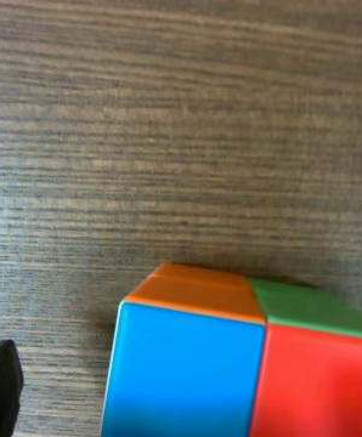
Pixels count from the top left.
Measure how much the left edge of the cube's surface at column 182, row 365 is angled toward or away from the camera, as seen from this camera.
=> away from the camera by 5 degrees
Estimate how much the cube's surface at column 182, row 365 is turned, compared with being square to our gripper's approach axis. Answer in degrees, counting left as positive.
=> 1
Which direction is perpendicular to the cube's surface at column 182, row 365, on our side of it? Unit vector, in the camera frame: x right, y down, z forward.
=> x=-0.09, y=-0.04, z=-1.00
